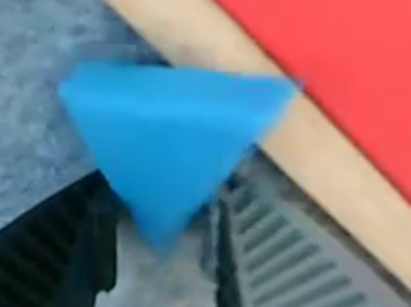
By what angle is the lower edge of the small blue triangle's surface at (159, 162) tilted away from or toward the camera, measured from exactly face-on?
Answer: 56° away
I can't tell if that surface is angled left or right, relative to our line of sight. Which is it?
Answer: Left
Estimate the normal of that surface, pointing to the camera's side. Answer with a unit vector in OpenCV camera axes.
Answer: [-0.22, 0.80, -0.56]
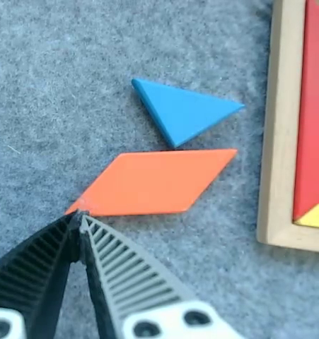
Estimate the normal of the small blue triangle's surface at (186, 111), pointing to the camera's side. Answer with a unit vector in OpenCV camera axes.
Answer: [0.18, -0.04, -0.98]
